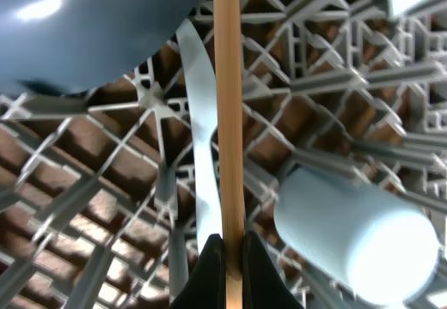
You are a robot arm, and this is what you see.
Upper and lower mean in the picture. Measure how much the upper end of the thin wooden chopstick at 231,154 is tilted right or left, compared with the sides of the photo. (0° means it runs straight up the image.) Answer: left by 2°
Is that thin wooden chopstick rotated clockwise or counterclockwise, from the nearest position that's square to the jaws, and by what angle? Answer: counterclockwise by 2°
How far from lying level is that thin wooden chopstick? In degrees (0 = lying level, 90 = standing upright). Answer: 0°
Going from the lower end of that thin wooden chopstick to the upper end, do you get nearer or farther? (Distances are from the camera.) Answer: nearer
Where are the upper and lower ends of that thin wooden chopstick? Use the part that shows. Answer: 226,0 and 235,308
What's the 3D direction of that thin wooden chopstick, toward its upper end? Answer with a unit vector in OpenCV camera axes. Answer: [-0.03, -0.98, -0.21]
